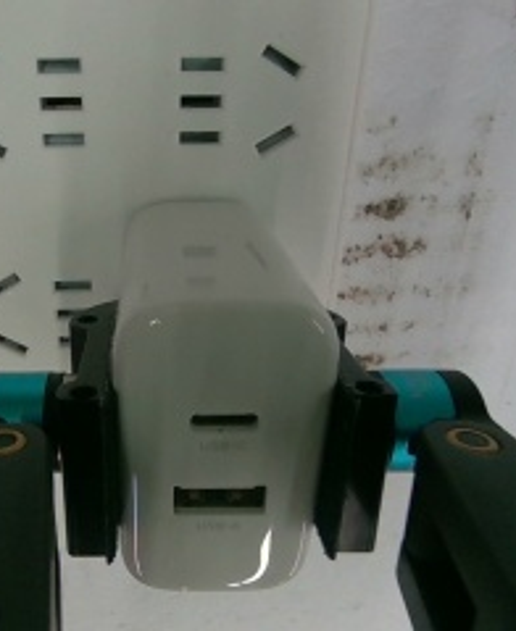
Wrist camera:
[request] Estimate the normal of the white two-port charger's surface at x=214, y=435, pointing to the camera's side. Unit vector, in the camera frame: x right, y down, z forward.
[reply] [0.23, 0.35, -0.91]
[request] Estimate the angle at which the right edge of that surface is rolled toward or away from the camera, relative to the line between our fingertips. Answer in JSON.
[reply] {"direction": "away", "degrees": 2}
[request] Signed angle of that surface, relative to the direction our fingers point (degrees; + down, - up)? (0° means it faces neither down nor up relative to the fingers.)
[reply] 3
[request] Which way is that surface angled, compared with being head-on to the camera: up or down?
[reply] down
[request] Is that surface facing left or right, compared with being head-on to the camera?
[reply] right
